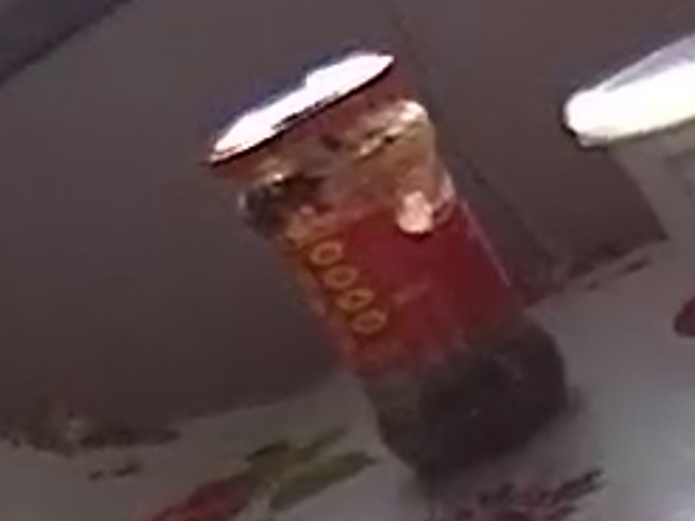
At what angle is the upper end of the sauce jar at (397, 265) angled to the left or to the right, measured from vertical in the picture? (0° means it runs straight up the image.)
29° left.
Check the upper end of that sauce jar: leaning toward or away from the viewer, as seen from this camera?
Toward.
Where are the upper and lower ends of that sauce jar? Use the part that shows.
(293, 81) and (501, 452)
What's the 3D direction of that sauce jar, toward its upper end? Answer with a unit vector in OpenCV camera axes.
x=-0.48, y=-0.85, z=-0.21
